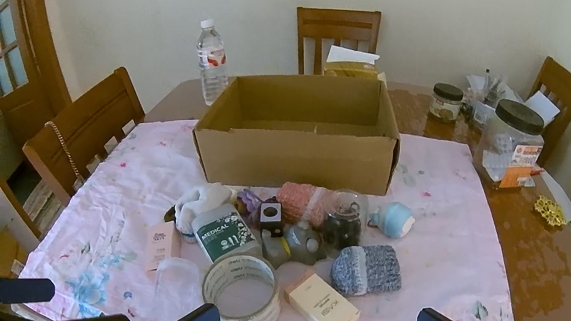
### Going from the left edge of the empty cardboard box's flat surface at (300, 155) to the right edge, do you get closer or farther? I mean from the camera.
Closer.

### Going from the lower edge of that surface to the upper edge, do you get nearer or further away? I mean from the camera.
Nearer.

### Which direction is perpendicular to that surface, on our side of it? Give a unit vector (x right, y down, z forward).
[-0.17, 0.62, -0.76]

